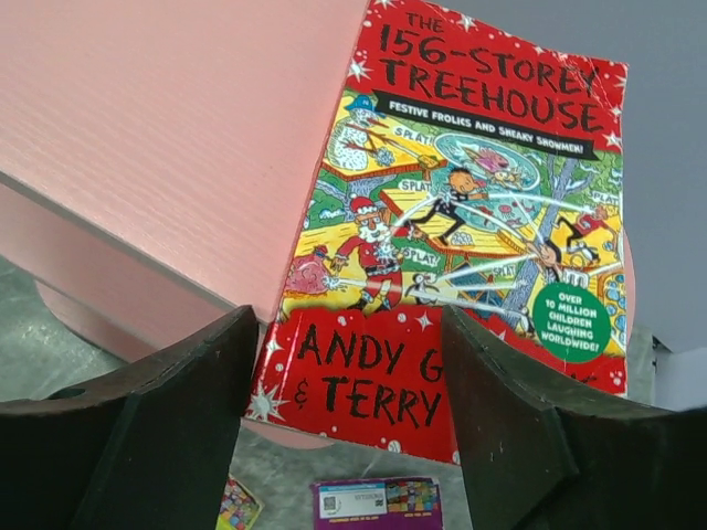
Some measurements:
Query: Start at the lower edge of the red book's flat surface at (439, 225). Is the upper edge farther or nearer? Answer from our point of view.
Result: Farther.
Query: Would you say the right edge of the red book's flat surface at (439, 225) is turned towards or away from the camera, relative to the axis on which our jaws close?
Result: Away.
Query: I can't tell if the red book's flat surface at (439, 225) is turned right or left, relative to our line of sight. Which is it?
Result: Right.
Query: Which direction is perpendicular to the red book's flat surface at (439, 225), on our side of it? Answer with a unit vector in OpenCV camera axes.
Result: x=0.15, y=-0.31, z=-0.94
